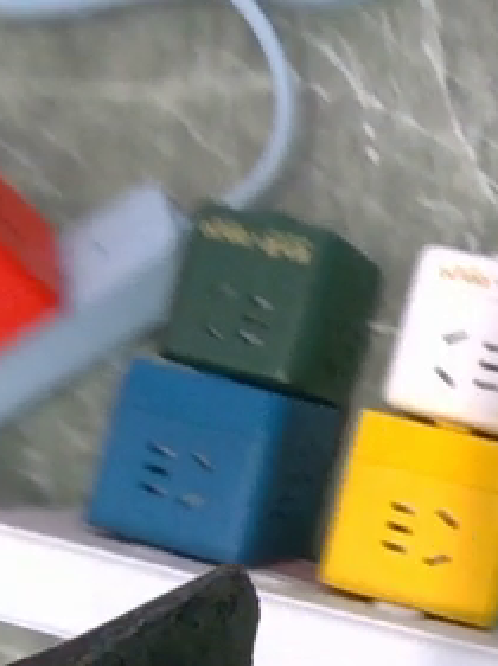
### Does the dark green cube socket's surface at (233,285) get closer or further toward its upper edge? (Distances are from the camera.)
further

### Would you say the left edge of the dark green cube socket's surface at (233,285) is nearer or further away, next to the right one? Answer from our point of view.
further away

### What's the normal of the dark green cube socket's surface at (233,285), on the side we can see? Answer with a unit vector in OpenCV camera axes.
(-0.39, -0.16, -0.91)

